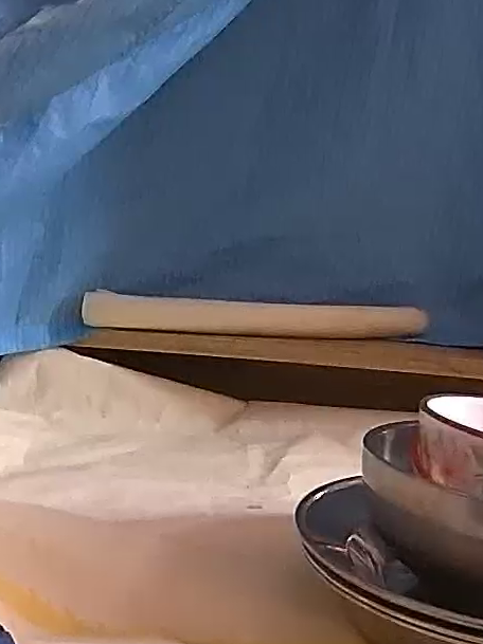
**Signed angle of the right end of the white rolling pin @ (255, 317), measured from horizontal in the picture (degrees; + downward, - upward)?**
3

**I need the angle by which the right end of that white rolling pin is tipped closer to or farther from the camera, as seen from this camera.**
Farther by 5°

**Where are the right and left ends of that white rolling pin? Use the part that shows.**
(428, 327) and (81, 312)

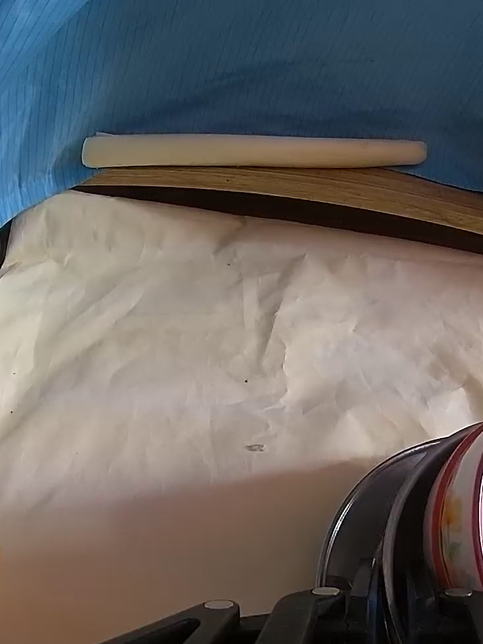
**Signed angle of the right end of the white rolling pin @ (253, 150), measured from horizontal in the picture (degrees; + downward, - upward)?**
1

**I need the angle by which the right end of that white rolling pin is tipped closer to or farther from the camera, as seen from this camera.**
Farther by 7°

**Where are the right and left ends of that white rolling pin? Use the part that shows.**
(425, 164) and (81, 160)

